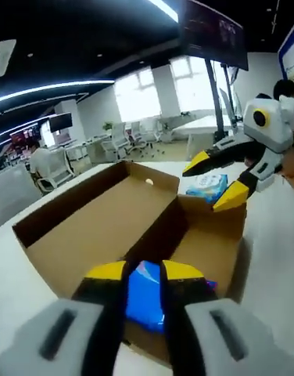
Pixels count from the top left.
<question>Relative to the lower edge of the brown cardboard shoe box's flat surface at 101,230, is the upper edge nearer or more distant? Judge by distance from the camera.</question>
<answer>More distant</answer>
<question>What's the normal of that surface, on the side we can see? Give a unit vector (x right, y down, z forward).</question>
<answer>(0.08, -0.81, -0.59)</answer>
